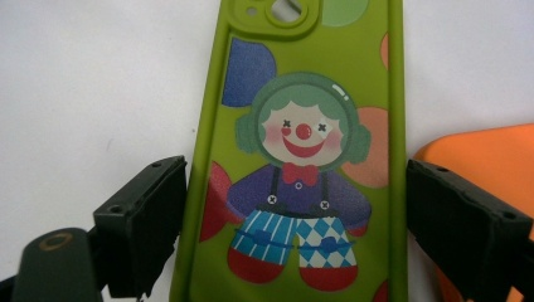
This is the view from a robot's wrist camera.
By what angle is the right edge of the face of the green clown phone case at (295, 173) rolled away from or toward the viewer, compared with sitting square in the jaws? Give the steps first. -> Normal (right, down, forward): [-0.03, -0.25, -0.97]
Line between the fingertips: [1.00, 0.01, 0.01]
Result: 2° toward
